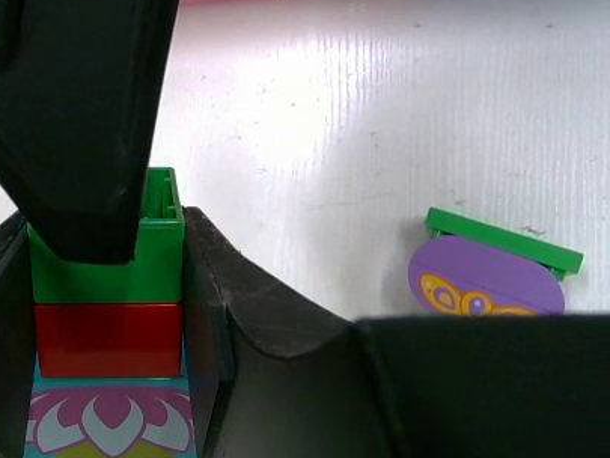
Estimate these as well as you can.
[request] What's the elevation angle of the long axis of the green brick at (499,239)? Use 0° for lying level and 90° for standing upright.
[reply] 0°.
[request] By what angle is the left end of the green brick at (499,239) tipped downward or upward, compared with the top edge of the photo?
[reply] 18° up.
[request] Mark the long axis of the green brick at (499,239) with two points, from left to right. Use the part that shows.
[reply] (427,215) and (581,265)
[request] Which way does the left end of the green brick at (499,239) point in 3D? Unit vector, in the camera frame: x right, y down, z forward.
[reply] (-0.92, -0.33, 0.22)
